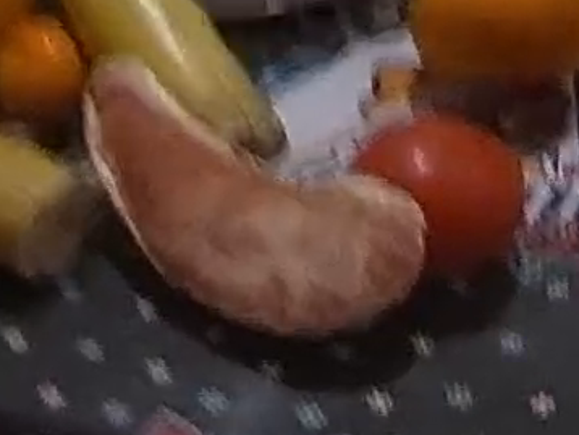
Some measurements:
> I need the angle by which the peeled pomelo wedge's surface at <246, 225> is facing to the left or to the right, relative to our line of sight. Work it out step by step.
Normal (right, down, forward): [-0.34, -0.16, -0.93]
Result: to the left by 22°
